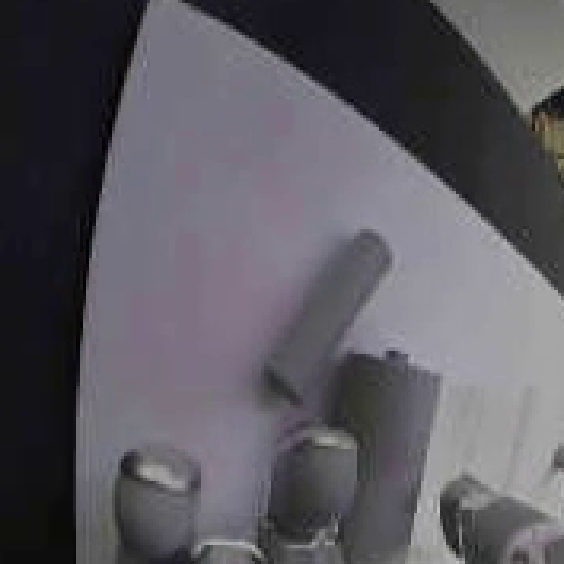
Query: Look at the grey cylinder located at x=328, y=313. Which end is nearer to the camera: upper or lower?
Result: lower
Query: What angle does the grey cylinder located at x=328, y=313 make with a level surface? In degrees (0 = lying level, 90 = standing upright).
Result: 4°
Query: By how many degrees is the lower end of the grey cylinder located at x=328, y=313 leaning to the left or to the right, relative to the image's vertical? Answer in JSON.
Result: {"direction": "left", "degrees": 32}
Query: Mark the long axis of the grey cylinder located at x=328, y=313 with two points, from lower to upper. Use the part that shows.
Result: x=281, y=391 and x=379, y=236
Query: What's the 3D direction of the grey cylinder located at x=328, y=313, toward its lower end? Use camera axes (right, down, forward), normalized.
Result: [-0.59, 0.71, -0.39]
